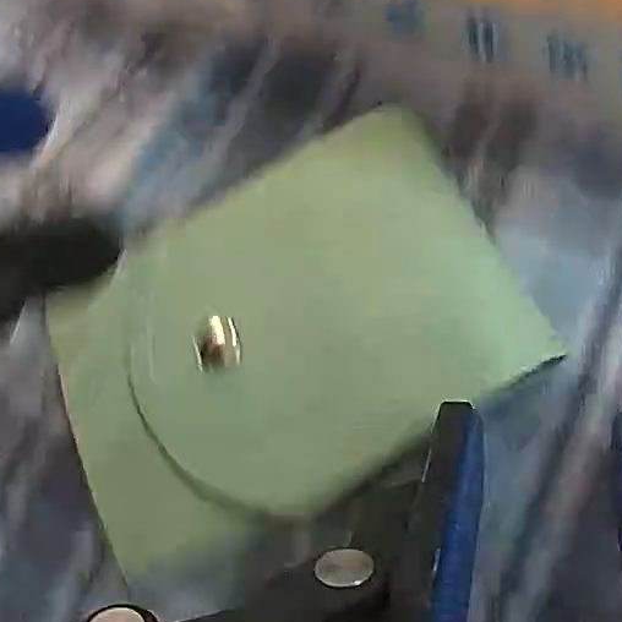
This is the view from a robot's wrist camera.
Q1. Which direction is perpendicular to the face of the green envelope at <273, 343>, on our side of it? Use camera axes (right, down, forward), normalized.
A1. [-0.29, -0.36, -0.89]

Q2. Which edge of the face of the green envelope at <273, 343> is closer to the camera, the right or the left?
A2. right

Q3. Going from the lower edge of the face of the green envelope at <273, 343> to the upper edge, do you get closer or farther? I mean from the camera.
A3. farther

